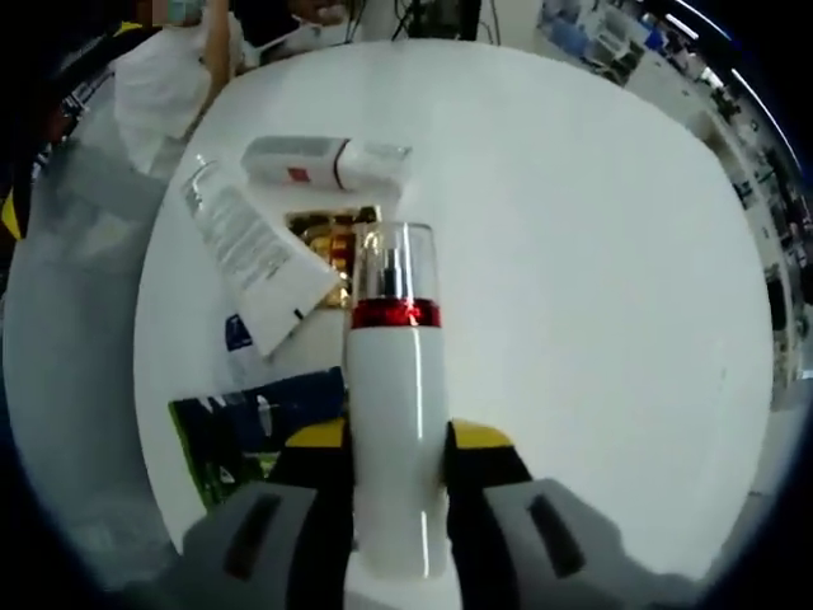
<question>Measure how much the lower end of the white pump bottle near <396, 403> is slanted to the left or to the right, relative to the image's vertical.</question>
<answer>3° to the right</answer>
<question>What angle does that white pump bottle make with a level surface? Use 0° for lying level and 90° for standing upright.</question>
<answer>5°</answer>
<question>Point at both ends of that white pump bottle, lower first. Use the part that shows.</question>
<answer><408, 579> and <388, 221></answer>
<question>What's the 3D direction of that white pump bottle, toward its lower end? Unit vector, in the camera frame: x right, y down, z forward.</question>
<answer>x=0.06, y=0.95, z=-0.30</answer>
